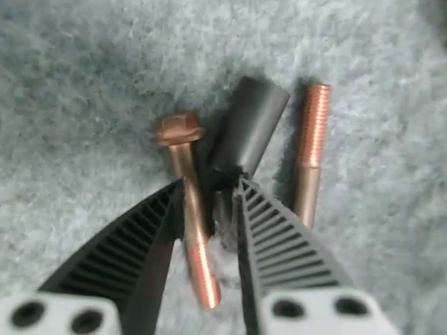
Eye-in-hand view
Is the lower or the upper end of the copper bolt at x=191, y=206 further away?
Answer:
lower
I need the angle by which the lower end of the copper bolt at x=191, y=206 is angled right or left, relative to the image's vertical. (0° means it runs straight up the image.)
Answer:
9° right
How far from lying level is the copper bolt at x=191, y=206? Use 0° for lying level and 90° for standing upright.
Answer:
6°
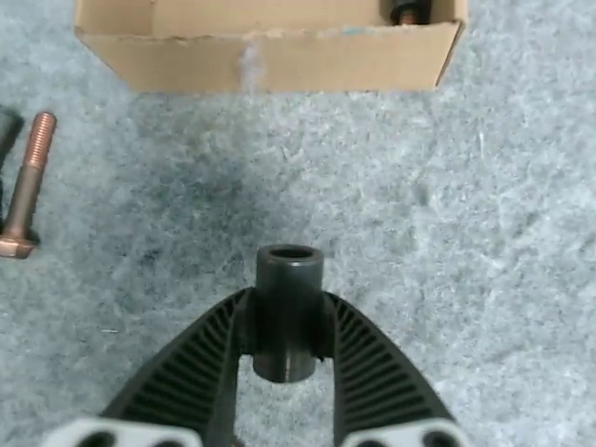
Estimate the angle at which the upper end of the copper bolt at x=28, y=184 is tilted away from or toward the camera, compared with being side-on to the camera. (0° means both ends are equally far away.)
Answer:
13° away
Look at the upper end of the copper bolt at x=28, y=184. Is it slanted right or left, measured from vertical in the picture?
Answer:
right
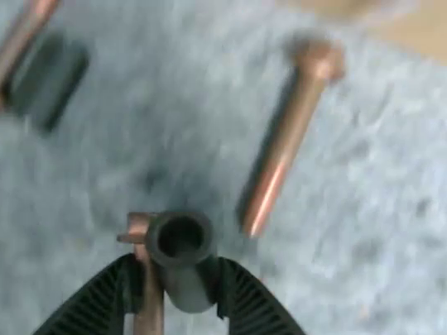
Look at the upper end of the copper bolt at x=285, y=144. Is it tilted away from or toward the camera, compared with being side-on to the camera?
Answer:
away
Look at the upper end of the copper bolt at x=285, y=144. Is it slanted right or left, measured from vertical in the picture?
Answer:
right
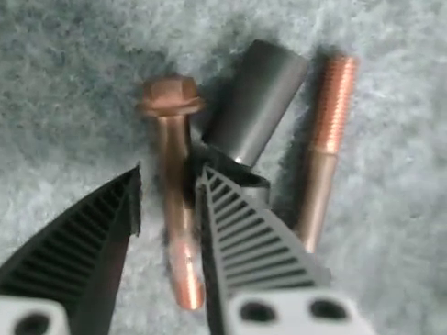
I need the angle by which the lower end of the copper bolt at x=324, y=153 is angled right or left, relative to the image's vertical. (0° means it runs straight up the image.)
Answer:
11° left
